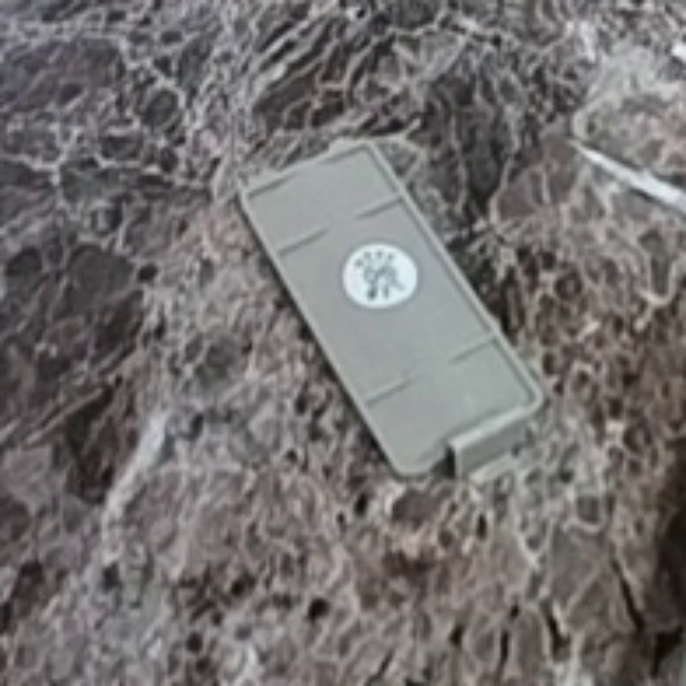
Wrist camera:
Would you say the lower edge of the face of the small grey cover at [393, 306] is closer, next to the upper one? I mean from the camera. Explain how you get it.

Normal (right, down, forward): [-0.02, -0.52, -0.85]
Result: yes

